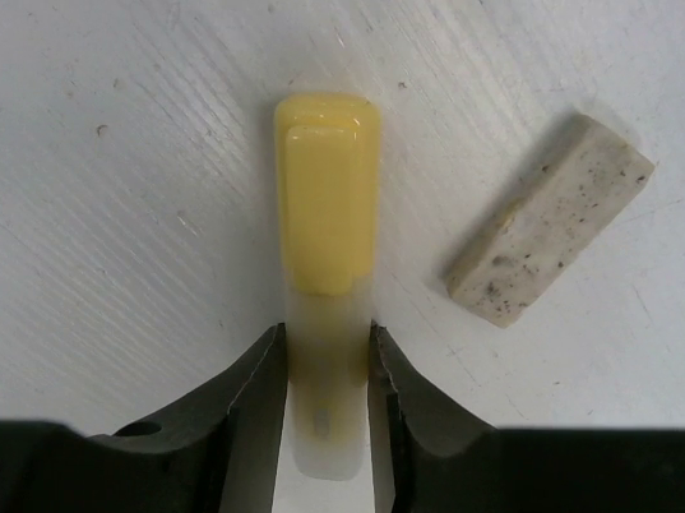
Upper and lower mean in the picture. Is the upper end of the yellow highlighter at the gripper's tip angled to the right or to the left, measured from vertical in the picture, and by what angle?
1 deg to the left
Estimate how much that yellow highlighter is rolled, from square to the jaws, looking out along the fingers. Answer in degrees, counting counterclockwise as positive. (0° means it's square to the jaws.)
0
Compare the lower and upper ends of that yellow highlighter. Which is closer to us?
the upper end
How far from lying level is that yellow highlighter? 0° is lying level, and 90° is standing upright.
2 deg
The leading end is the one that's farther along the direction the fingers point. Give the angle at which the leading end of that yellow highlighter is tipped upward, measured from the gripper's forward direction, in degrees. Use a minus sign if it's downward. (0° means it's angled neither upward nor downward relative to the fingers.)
71
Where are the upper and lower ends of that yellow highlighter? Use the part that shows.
(324, 93) and (329, 479)
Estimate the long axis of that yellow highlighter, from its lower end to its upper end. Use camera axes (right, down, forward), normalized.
(0.00, -0.88, -0.48)
